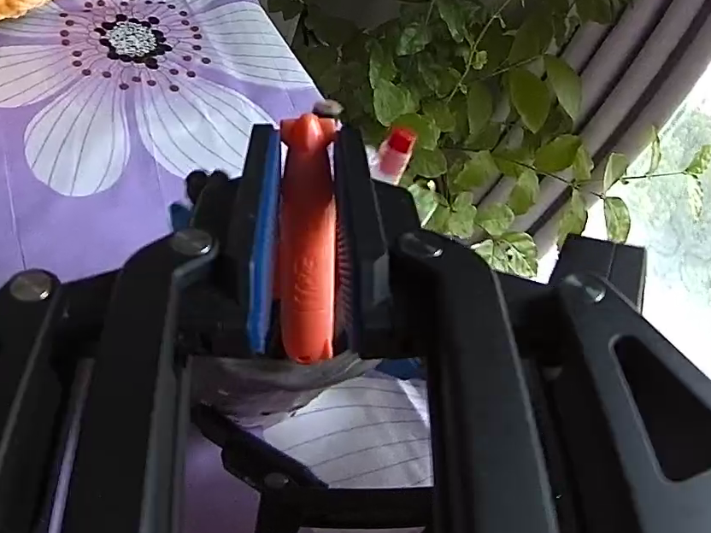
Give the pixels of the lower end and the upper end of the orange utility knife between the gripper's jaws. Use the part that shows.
(309,364) and (306,103)
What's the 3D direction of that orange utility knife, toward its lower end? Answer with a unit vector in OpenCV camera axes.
[0.02, 0.99, 0.17]
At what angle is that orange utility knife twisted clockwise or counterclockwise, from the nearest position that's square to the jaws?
Counterclockwise by 1 degree
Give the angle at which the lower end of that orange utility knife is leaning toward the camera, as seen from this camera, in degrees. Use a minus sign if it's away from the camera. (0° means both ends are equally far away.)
-7
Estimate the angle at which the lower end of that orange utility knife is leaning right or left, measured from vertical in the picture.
Right by 1 degree
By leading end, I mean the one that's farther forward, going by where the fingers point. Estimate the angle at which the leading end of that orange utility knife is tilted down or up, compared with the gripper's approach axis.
Up by 56 degrees
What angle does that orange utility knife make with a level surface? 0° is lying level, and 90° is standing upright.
34 degrees
